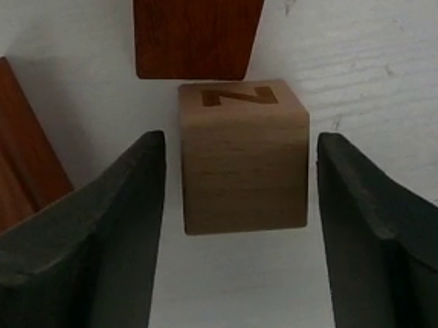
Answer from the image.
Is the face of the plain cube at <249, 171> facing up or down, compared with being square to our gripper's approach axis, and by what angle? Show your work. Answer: Normal (right, down, forward): (0.08, 0.34, -0.94)
Fingers: (0.03, -0.86, 0.51)
Result: up by 40 degrees
